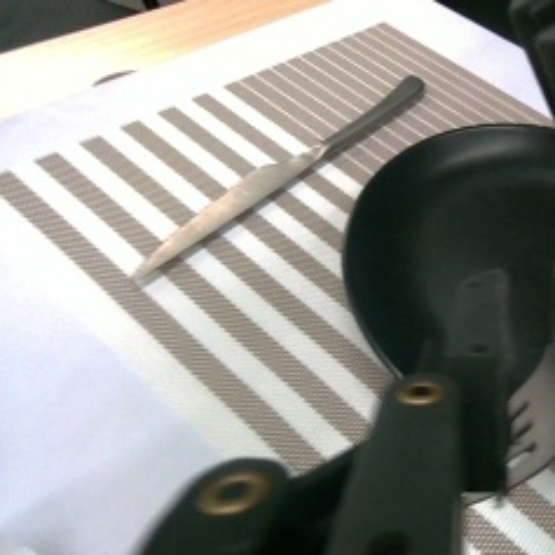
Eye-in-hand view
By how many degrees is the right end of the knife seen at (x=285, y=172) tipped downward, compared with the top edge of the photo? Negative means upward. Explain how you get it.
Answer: Ends: right (x=426, y=87); left (x=125, y=270)
Result: -31
